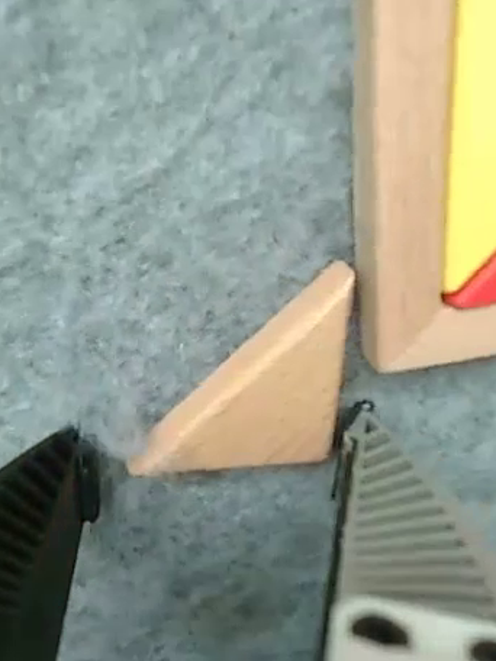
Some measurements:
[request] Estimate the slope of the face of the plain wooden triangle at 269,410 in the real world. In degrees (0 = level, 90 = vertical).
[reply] 3°.
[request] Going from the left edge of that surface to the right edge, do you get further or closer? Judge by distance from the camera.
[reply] Further.
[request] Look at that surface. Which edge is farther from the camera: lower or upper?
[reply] The lower edge.
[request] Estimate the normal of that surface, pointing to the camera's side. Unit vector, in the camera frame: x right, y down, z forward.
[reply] [0.17, 0.46, -0.87]
